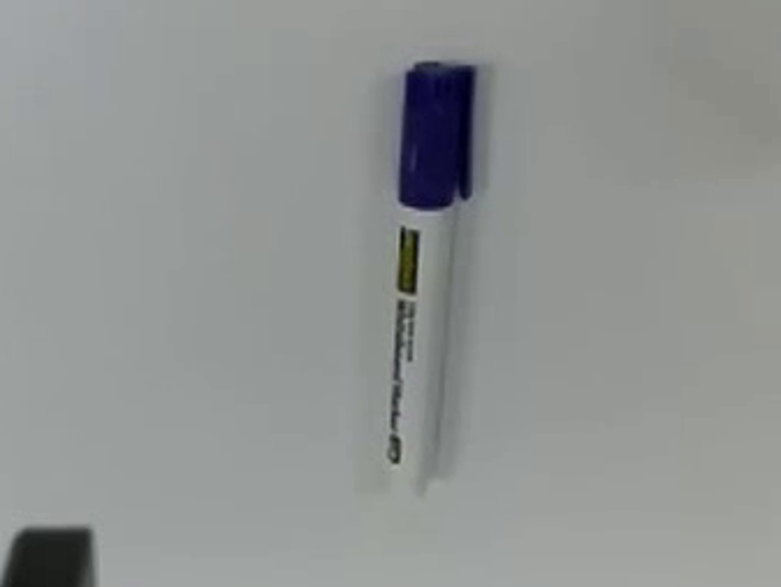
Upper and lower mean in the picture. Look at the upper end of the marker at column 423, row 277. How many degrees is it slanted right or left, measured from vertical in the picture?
5° right.
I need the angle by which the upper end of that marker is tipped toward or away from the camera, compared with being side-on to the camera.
25° toward.
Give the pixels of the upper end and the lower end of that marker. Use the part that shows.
column 441, row 63 and column 405, row 487
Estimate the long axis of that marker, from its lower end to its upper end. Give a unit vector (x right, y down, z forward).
x=0.06, y=-0.90, z=-0.42
